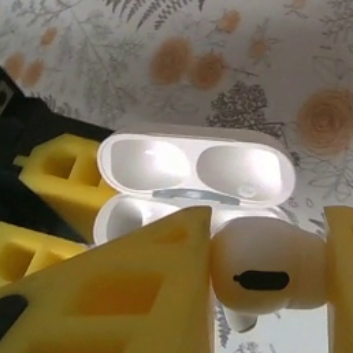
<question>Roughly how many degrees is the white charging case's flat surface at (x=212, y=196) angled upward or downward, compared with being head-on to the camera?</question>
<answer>down by 31°</answer>
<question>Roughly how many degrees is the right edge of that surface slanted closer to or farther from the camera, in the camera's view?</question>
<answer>closer by 19°</answer>
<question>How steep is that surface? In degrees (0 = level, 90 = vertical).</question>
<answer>45°</answer>
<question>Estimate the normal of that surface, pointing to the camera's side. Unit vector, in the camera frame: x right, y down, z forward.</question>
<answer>[-0.35, 0.46, -0.82]</answer>
